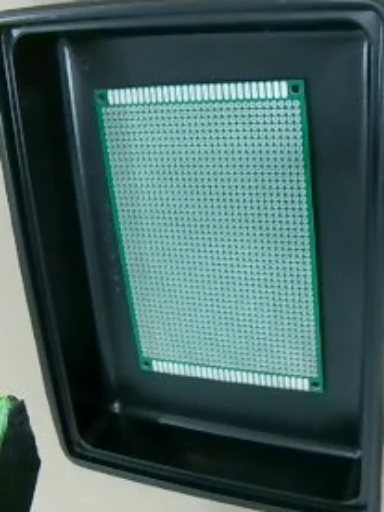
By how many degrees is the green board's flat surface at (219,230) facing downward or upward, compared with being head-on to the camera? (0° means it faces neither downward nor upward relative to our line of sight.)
23 degrees down
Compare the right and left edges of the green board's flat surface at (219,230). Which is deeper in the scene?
left
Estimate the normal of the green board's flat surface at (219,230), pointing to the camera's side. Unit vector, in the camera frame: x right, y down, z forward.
x=-0.42, y=0.39, z=-0.82
